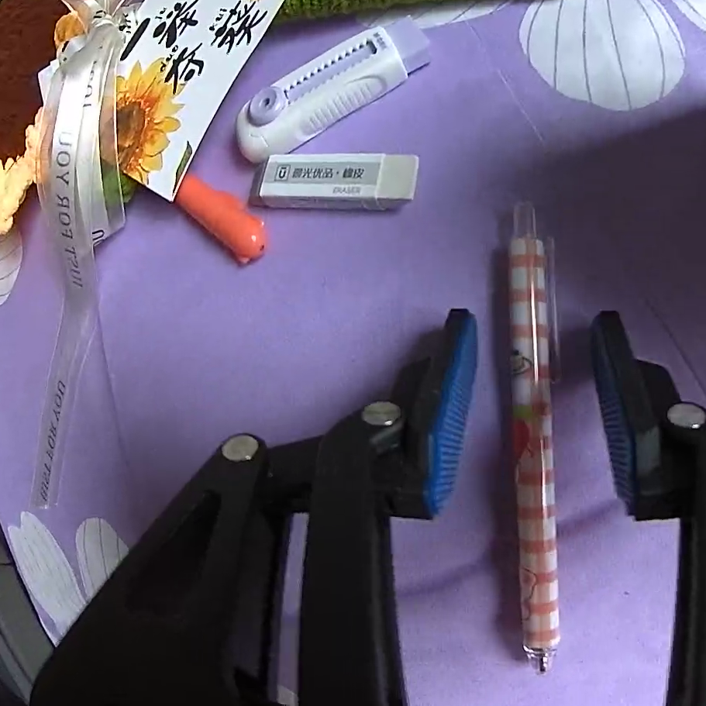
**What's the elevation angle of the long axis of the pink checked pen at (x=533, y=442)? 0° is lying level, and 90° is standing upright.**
1°

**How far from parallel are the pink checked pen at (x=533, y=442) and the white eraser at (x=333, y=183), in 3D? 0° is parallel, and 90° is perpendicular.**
87°

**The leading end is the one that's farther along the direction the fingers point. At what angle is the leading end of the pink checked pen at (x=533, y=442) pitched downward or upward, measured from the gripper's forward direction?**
up by 50°

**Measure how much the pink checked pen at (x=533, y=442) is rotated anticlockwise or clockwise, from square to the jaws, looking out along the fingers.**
anticlockwise by 2°

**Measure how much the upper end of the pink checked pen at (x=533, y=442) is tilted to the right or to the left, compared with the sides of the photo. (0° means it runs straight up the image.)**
left by 2°

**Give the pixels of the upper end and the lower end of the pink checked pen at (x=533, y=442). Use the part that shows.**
(x=527, y=204) and (x=541, y=673)

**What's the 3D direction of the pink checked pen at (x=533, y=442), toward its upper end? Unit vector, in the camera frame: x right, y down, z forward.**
[0.07, -0.99, 0.10]

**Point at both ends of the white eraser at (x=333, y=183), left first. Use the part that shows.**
(x=248, y=183) and (x=419, y=184)

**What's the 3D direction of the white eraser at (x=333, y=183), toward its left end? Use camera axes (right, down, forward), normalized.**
[-0.92, -0.08, 0.37]

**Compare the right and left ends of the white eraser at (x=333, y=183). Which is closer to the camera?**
right

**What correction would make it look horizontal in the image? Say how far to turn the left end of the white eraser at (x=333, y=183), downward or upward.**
0°

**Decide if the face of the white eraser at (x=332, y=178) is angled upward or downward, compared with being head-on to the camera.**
up

